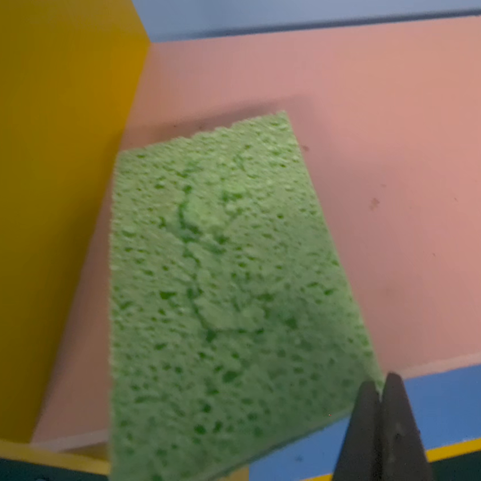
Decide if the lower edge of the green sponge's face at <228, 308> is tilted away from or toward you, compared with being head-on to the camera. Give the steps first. Normal (right, down, forward): [-0.23, -0.50, -0.84]
Result: Toward
